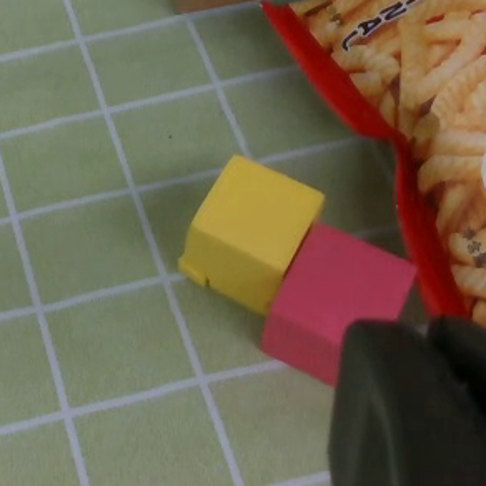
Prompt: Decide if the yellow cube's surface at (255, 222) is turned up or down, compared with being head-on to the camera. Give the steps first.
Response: Normal (right, down, forward): [0.10, -0.47, -0.88]
Result: up

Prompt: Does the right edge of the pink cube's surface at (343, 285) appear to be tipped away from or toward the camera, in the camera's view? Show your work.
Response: Normal (right, down, forward): [0.08, -0.47, -0.88]
Result: away

